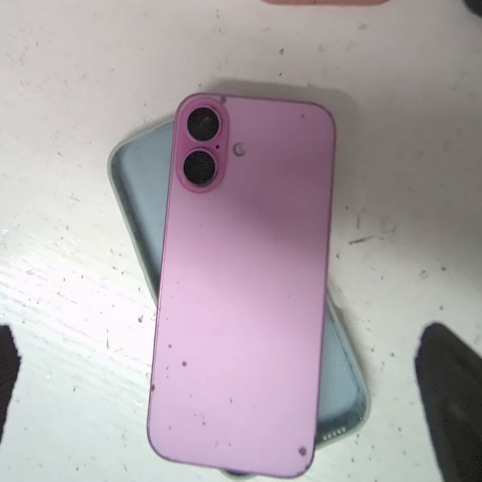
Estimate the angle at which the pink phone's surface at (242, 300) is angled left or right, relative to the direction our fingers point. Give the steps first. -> Normal (right, down, forward): x=0.01, y=0.22, z=-0.98
Fingers: x=-0.06, y=-0.69, z=0.73
Result: 4° left
